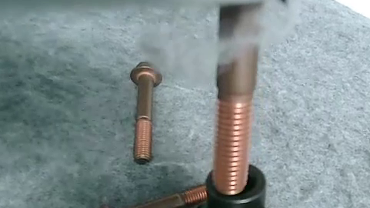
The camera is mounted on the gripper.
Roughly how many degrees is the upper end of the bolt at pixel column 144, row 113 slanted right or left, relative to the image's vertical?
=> right by 3 degrees
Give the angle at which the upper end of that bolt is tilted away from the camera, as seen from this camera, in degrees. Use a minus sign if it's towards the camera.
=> 39
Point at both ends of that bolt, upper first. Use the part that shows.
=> column 146, row 62 and column 141, row 163
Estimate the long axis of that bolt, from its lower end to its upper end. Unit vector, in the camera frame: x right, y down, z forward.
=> (-0.01, -0.77, 0.64)
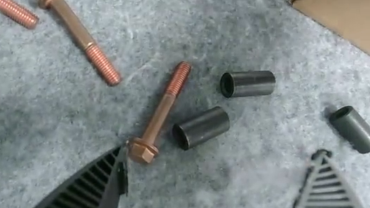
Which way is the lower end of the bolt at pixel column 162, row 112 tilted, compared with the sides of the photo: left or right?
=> left
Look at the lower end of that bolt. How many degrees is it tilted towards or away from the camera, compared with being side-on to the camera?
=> towards the camera by 27 degrees
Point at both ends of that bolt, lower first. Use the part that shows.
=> column 137, row 161 and column 187, row 62
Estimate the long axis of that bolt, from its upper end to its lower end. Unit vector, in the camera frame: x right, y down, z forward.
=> (-0.37, 0.79, -0.50)
